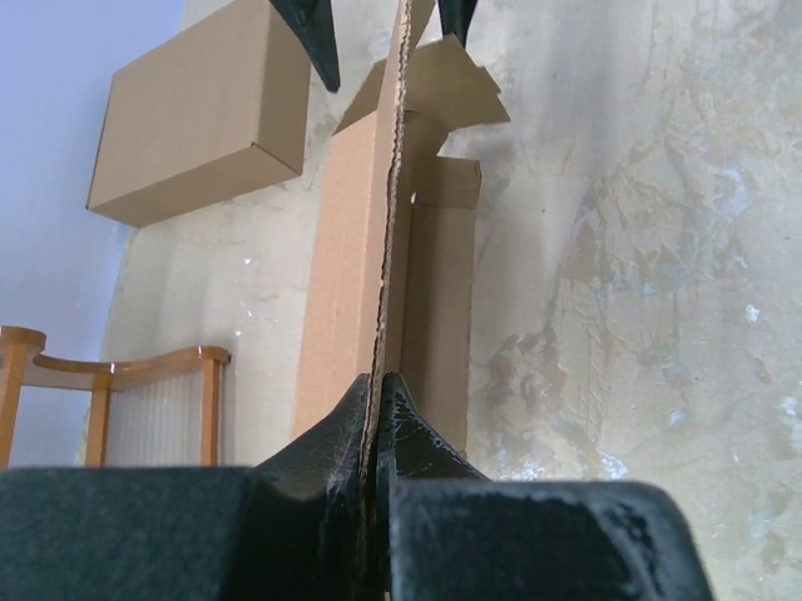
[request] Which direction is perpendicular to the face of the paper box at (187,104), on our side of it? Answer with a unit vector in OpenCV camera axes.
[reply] x=-0.49, y=-0.23, z=-0.84
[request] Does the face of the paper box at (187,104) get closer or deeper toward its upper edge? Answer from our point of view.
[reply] deeper
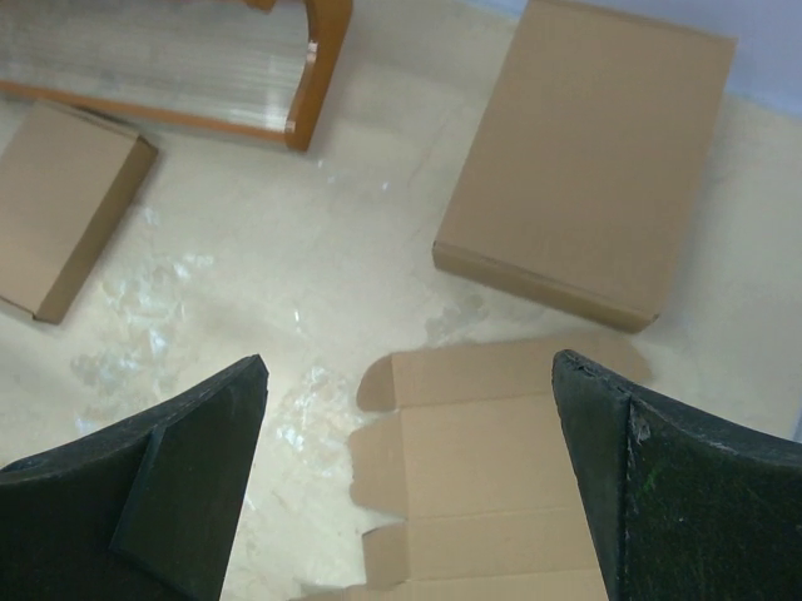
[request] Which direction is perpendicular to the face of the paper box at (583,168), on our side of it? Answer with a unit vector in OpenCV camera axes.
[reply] x=-0.12, y=-0.22, z=-0.97
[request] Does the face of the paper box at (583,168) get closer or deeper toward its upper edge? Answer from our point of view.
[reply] deeper
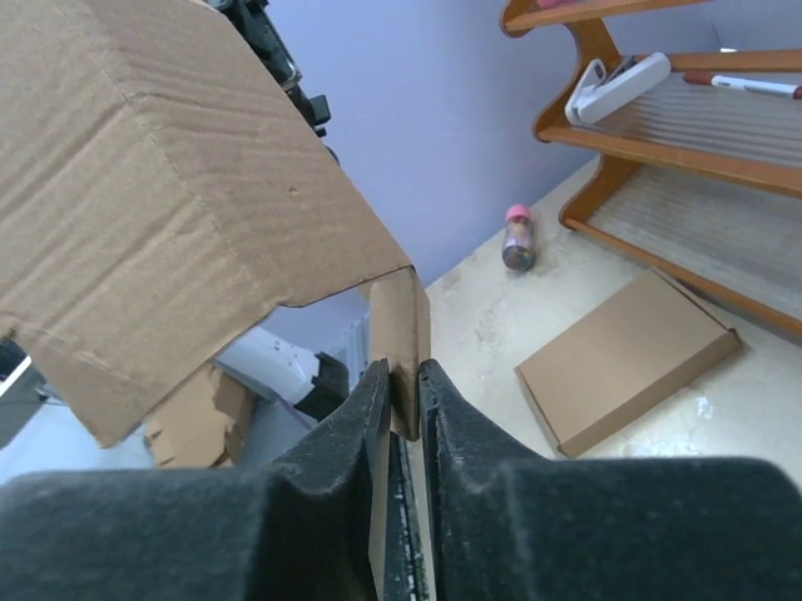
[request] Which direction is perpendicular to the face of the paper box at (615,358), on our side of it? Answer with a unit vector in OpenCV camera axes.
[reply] x=-0.65, y=-0.58, z=-0.49
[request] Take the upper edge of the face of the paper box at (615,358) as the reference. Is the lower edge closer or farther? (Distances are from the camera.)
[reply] closer
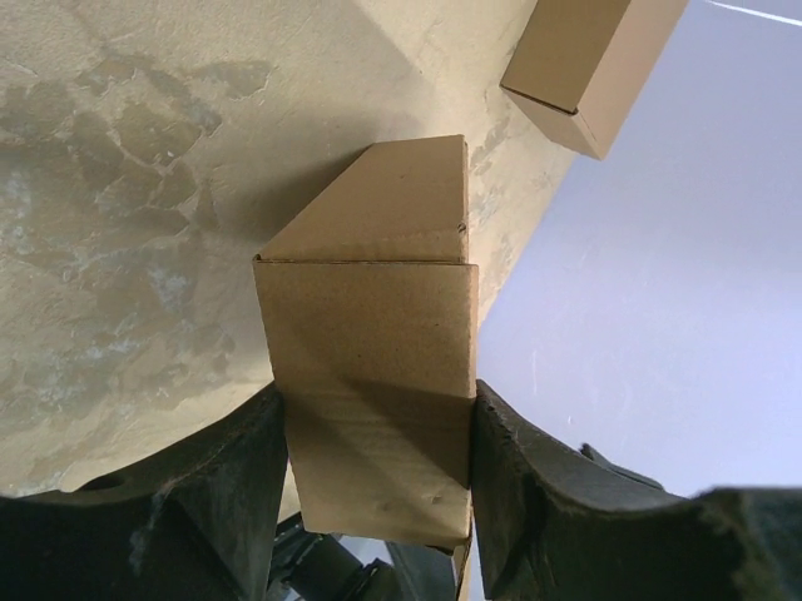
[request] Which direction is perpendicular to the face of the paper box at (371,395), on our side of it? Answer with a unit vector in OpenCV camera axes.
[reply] x=-0.14, y=0.43, z=-0.89
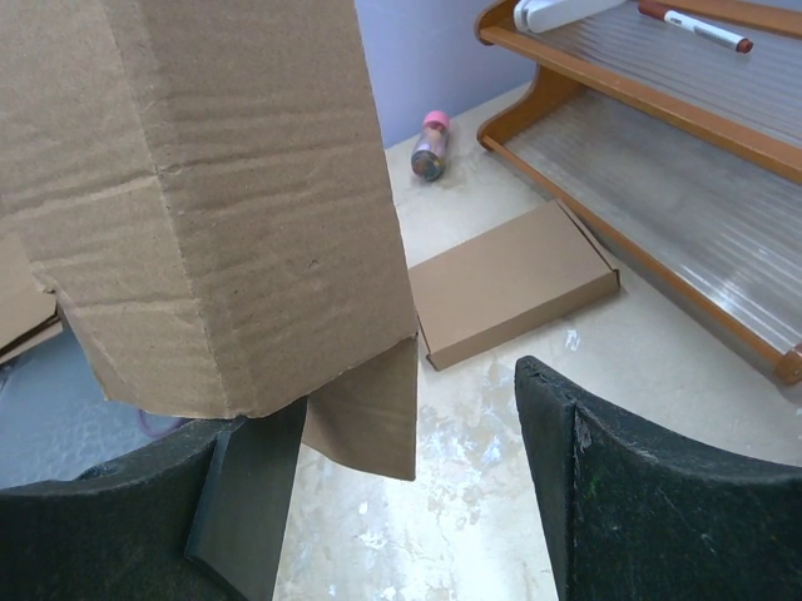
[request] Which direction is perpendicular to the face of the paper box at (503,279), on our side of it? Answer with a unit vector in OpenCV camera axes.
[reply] x=-0.40, y=-0.59, z=-0.70
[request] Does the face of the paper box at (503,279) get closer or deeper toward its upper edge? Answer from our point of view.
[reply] deeper
